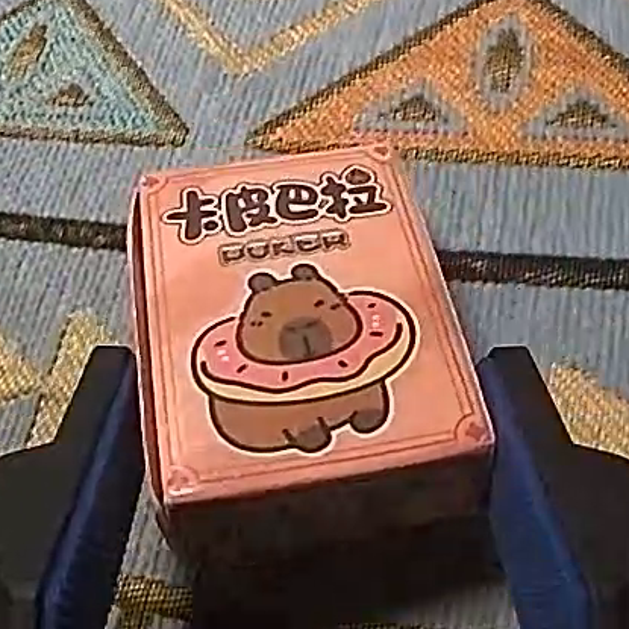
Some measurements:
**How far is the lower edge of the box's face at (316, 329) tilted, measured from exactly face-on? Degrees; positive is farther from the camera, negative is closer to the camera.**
-33

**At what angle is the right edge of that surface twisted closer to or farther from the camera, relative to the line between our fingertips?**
6° closer.

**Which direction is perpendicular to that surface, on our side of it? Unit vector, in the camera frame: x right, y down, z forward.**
x=-0.09, y=-0.56, z=-0.82

